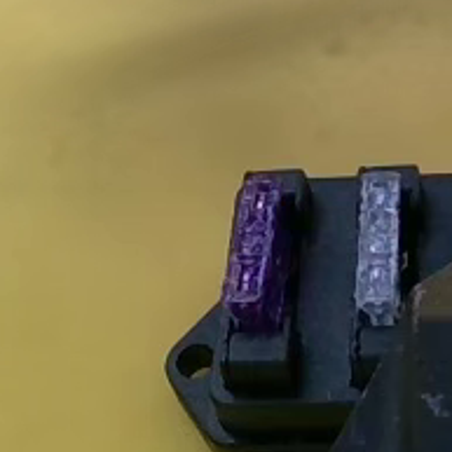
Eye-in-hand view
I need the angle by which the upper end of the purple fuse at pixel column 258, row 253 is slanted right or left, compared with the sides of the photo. right by 3 degrees
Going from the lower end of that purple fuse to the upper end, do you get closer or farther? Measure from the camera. farther
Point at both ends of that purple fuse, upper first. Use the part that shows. column 262, row 174 and column 254, row 333
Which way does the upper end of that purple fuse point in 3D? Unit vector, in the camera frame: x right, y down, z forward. x=0.06, y=-0.80, z=0.59
